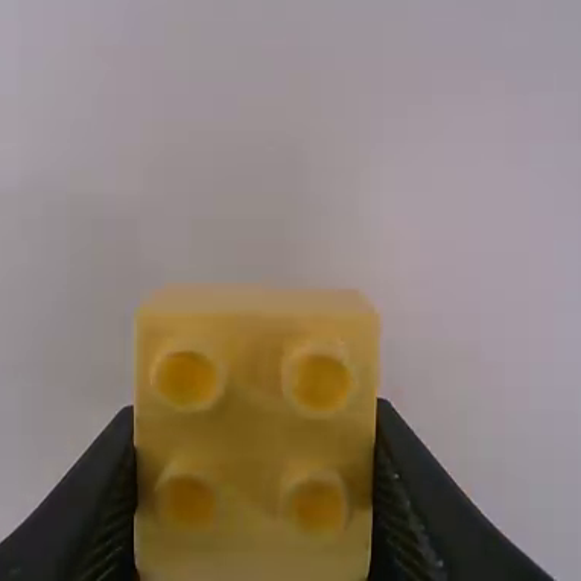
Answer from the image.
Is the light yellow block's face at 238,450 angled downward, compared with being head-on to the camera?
yes
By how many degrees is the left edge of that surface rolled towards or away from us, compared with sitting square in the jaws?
3 degrees away
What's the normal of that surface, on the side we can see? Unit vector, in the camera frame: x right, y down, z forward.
x=0.01, y=0.10, z=-0.99
